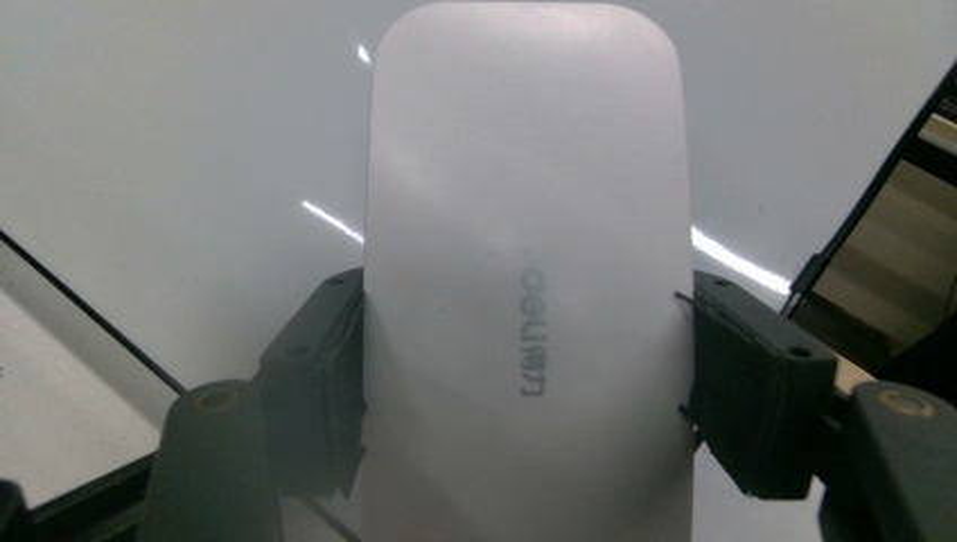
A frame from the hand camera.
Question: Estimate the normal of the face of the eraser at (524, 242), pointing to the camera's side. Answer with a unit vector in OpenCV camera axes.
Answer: (0.01, -0.11, -0.99)

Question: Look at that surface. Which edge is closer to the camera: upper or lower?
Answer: lower

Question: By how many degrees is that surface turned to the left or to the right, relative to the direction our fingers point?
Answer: 0°

